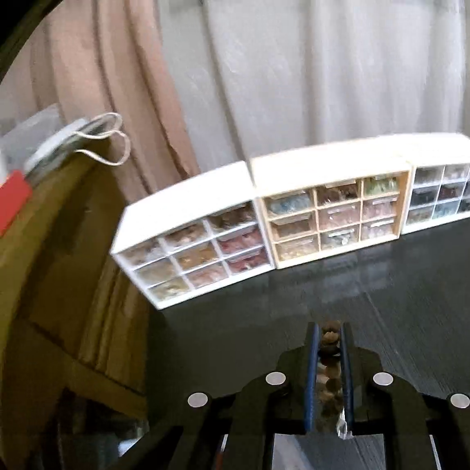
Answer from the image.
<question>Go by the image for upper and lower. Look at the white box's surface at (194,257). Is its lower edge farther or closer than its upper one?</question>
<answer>farther</answer>
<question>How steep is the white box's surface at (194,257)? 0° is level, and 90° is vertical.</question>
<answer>88 degrees</answer>
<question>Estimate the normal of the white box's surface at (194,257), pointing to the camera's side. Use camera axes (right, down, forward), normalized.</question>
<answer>(0.14, 0.58, -0.80)</answer>
